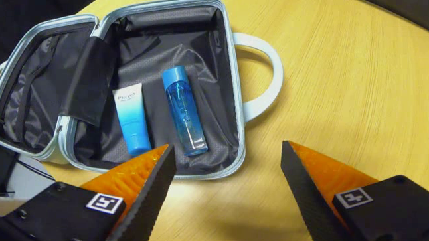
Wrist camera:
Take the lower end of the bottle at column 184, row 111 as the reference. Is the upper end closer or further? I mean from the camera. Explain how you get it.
Ends: upper column 171, row 67; lower column 198, row 155
Axis, lower to upper (right, down, forward): [-0.30, -0.91, 0.27]
Result: Further
